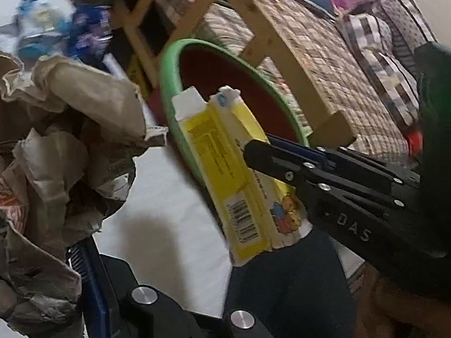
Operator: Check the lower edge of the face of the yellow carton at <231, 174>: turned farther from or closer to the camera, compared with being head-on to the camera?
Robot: Farther.
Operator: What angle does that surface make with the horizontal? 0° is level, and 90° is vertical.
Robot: 83 degrees.
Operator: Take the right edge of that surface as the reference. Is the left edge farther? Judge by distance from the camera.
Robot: Yes.
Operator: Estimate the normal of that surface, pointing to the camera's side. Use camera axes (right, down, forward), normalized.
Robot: x=-0.51, y=0.19, z=-0.84
